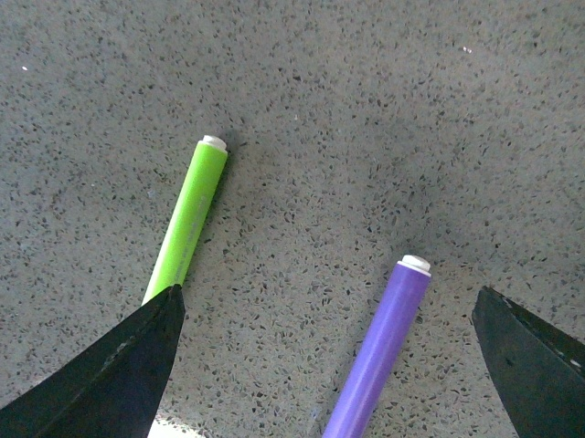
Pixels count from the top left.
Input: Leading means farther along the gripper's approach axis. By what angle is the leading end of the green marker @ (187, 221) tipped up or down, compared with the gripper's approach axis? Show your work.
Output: Ends: upper (216, 137); lower (157, 308)
Axis, lower to upper (right, down, forward): [0.31, -0.95, 0.06]
Fingers: [0.00, -0.49, 0.87]
Result: up by 58 degrees
